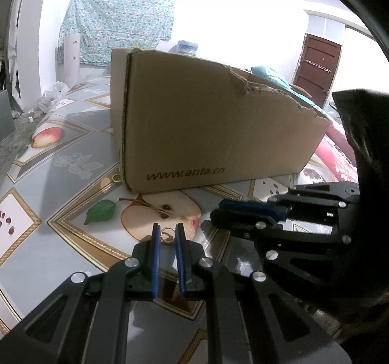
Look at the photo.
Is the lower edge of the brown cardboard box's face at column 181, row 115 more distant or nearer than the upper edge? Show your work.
Normal (right, down, forward): (0.46, 0.71, -0.53)
Result: more distant
